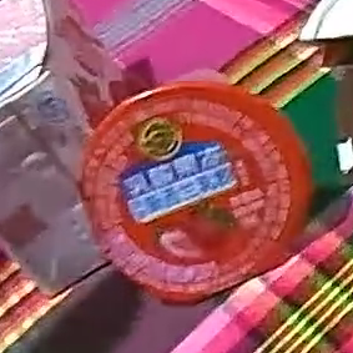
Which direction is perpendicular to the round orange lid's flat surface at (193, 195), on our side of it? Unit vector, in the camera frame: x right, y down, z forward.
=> x=-0.07, y=0.42, z=-0.91
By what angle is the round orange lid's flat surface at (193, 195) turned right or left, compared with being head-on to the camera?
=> left by 3 degrees
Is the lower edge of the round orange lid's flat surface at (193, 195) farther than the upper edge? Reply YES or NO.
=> YES
